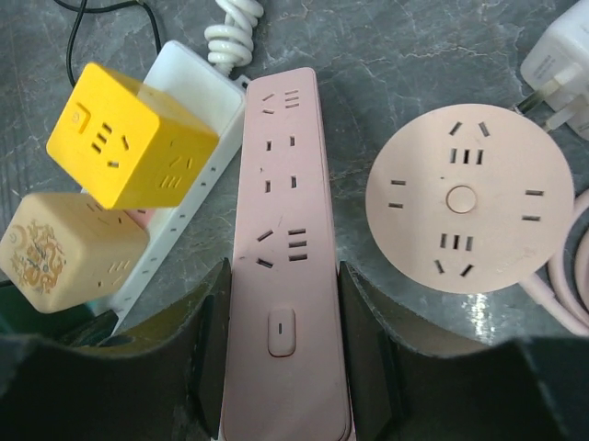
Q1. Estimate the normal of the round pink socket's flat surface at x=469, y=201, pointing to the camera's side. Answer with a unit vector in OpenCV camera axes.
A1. x=-0.33, y=0.03, z=-0.95

